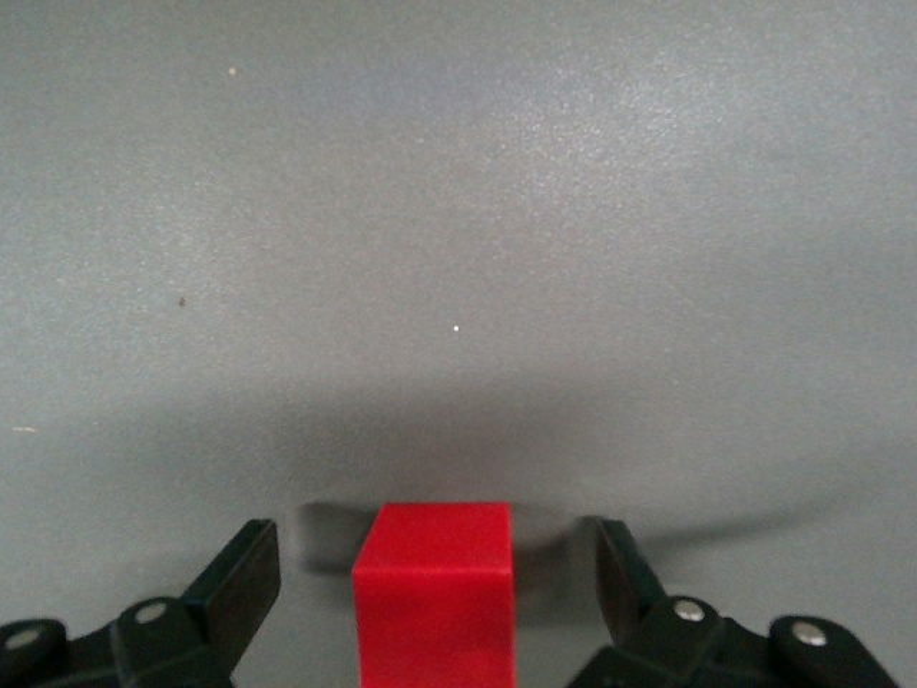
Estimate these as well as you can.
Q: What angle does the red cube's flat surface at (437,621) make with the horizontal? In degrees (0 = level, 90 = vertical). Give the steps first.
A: Normal (right, down, forward): (-0.04, 0.10, -0.99)
Up: (-0.04, 0.10, -0.99)
Result: 0 degrees.
